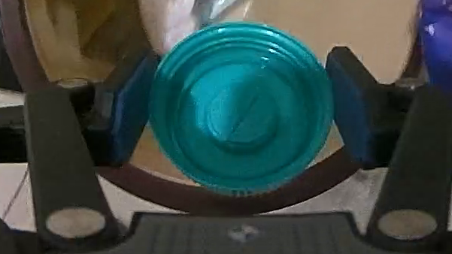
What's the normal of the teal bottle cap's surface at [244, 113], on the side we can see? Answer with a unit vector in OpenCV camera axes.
x=-0.02, y=0.07, z=-1.00
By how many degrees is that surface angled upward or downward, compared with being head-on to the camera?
down by 3 deg
